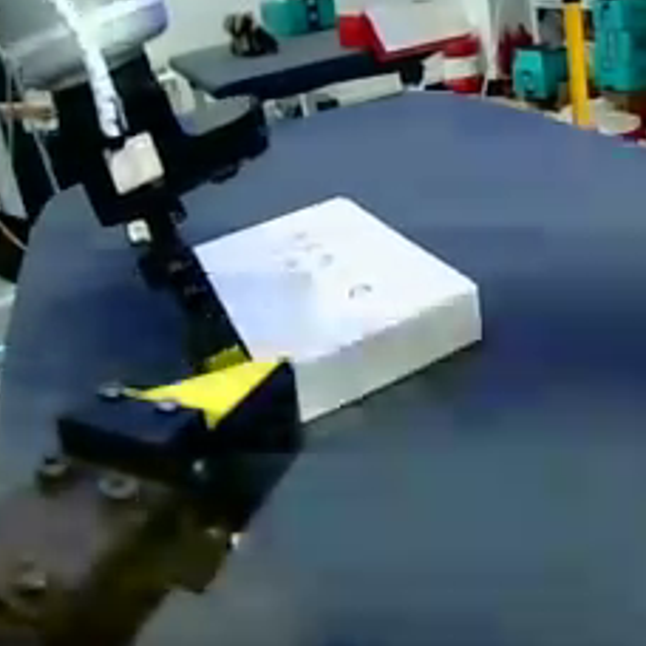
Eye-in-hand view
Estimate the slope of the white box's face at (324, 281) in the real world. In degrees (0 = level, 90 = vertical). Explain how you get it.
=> Normal (right, down, forward): (-0.23, -0.79, -0.56)
Up: (-0.22, -0.81, -0.54)
Result: 2 deg
